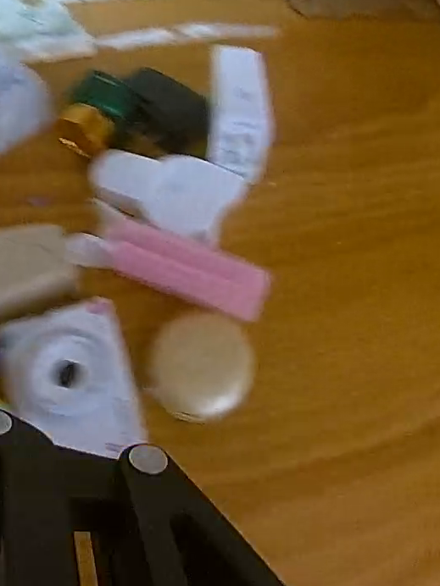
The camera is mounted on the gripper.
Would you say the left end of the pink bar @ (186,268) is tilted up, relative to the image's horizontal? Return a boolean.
True
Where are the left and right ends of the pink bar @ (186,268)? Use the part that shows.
(105,237) and (265,300)
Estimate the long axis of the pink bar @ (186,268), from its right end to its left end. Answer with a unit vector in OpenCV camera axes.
(-0.93, -0.36, 0.07)
